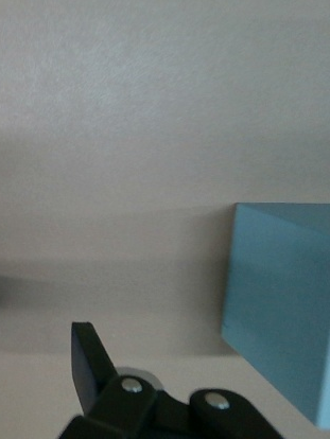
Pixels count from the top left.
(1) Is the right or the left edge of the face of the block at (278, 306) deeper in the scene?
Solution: the left edge
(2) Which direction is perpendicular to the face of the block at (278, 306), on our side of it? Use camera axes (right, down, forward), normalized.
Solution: (-0.91, -0.01, -0.42)
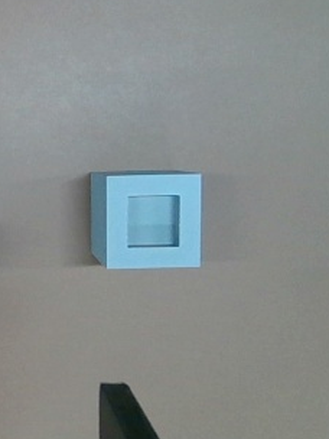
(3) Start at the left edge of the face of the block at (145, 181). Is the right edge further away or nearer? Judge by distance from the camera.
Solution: further away
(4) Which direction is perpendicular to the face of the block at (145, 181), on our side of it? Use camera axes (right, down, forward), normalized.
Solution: (0.29, 0.12, -0.95)
